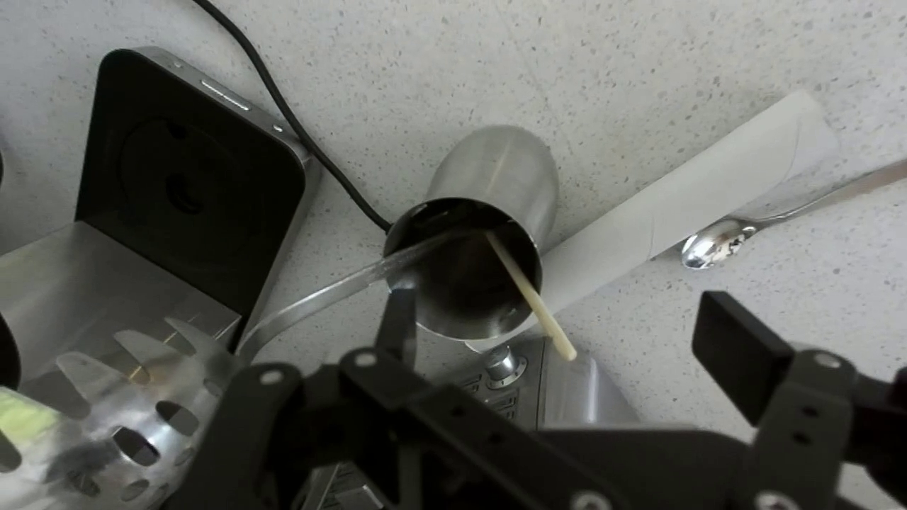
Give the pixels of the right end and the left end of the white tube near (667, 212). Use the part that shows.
(826, 114) and (538, 291)
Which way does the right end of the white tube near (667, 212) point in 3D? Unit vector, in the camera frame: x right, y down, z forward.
x=0.71, y=-0.52, z=-0.49
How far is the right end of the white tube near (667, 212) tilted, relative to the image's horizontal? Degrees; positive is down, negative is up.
-31
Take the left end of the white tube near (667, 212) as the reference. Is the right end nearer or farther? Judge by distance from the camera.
Nearer.
